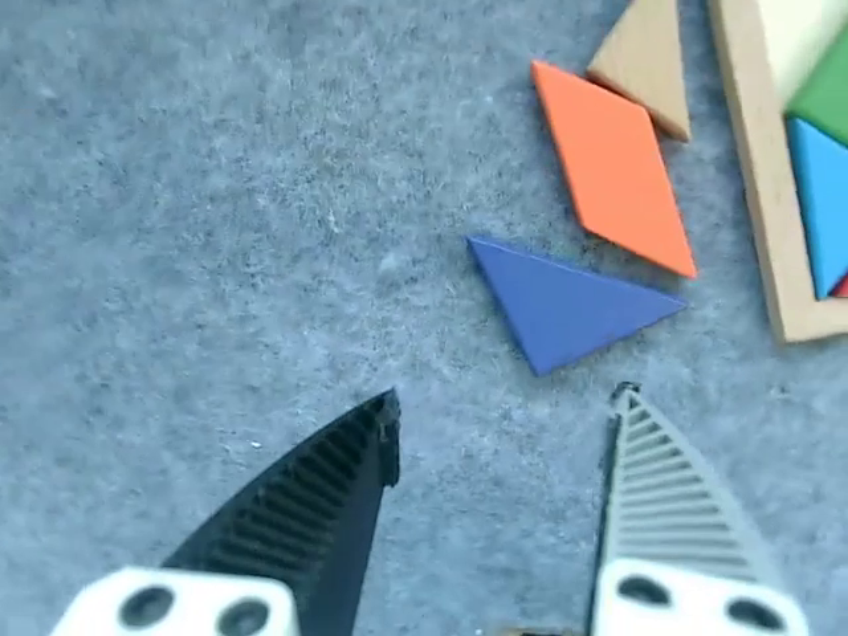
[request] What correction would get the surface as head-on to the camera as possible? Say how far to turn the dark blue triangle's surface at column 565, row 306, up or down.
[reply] turn it 6 degrees up
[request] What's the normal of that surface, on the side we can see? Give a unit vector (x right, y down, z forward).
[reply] [-0.11, 0.13, -0.99]
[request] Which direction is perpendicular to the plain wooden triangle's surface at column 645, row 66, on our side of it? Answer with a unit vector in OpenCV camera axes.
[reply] [-0.13, 0.15, -0.98]
